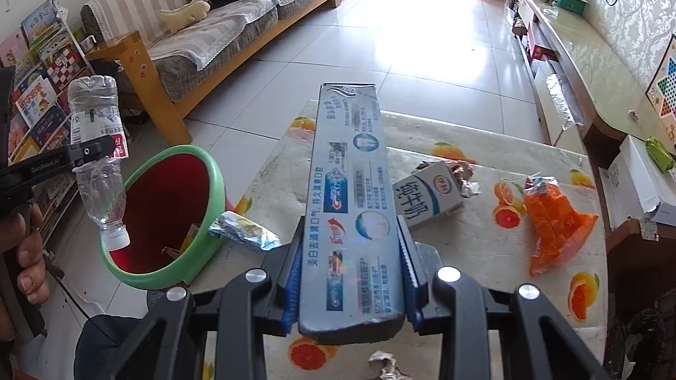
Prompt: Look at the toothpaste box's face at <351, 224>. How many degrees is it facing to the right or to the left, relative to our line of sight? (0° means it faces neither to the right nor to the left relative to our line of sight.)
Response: Right by 2°

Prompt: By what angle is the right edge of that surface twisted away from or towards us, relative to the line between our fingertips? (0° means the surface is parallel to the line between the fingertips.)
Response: Away by 2°

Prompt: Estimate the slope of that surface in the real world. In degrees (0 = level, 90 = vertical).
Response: 7°

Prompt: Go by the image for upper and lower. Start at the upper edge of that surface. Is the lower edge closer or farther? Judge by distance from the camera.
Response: Closer

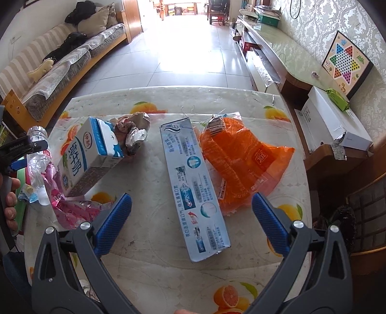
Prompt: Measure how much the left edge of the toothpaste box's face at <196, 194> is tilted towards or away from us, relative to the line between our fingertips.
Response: Away by 3°

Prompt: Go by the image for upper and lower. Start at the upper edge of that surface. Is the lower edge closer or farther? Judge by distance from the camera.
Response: Closer

